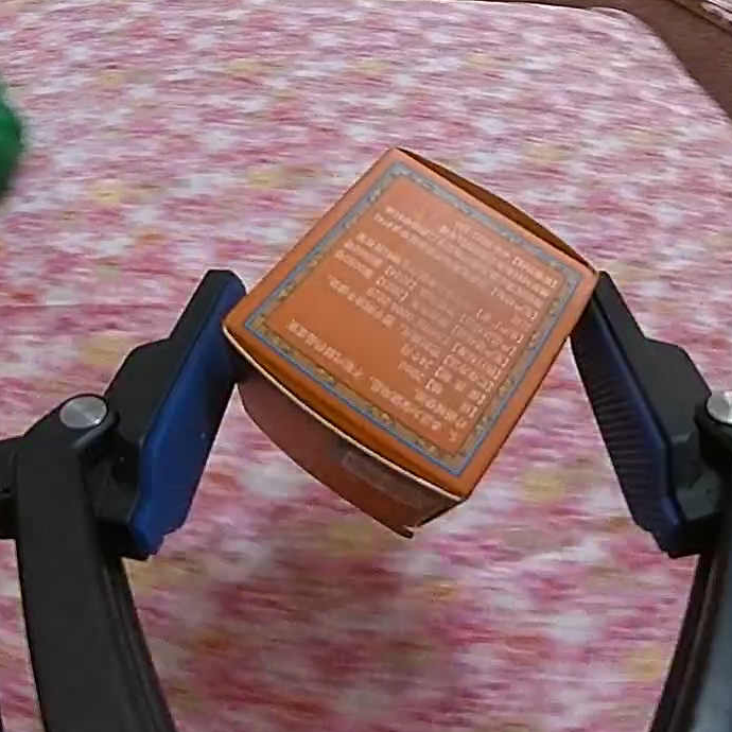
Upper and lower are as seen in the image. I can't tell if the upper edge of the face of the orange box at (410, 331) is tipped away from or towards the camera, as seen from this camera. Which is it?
Away from the camera
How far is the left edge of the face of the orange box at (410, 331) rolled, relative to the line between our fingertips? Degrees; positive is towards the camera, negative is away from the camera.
8
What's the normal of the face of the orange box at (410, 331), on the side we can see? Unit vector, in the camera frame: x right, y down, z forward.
[0.09, -0.33, -0.94]
